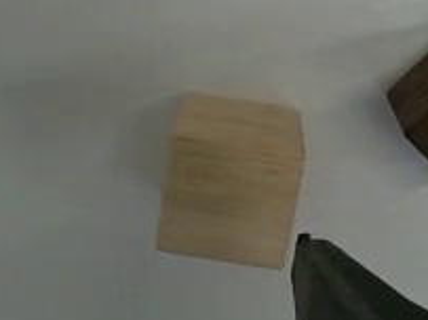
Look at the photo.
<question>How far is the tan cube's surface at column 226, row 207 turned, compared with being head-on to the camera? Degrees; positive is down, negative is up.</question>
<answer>24</answer>
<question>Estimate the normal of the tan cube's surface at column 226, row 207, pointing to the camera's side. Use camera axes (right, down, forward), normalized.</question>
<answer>(-0.06, 0.35, -0.93)</answer>
